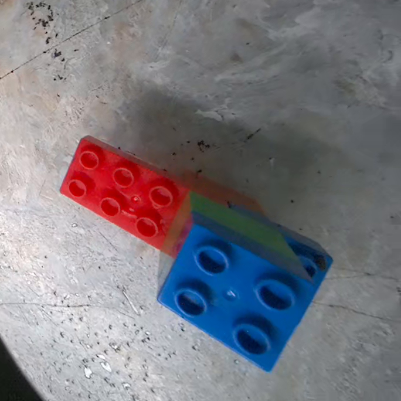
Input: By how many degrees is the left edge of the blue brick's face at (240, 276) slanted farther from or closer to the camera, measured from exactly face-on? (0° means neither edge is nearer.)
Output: 7 deg closer to the camera
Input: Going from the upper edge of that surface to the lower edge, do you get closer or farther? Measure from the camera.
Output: farther
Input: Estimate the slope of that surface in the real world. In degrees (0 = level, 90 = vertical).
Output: 3 deg
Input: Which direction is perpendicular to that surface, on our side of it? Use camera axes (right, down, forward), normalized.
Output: x=0.08, y=0.13, z=-0.99
